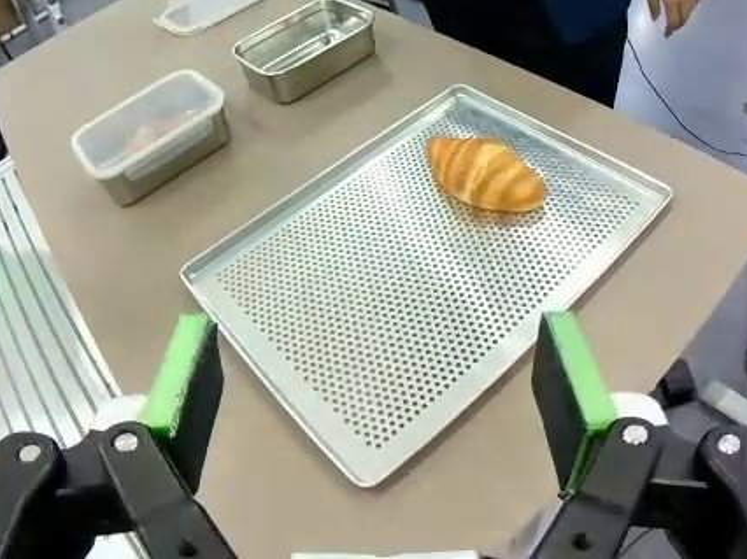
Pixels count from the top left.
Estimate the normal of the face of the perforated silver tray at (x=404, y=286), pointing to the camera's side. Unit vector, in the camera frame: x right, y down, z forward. (-0.17, -0.61, -0.78)
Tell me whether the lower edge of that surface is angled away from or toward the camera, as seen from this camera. Toward.
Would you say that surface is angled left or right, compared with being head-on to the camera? Left.
